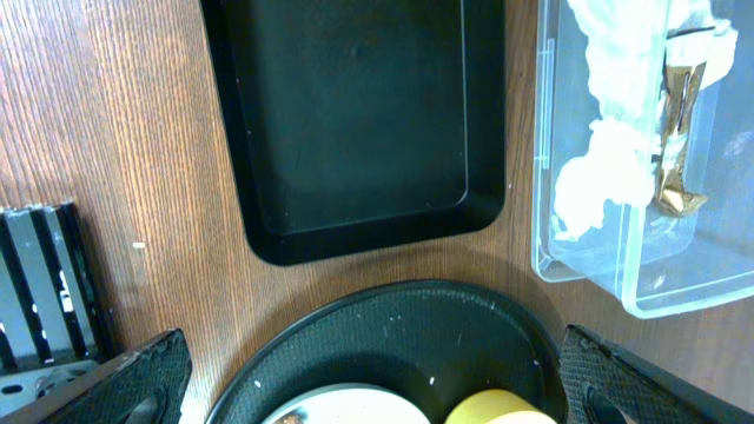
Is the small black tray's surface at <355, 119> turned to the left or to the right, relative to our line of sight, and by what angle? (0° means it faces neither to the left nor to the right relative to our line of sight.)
12 deg right

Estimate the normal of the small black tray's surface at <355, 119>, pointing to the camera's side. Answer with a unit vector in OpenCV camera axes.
(0.26, 0.24, -0.94)

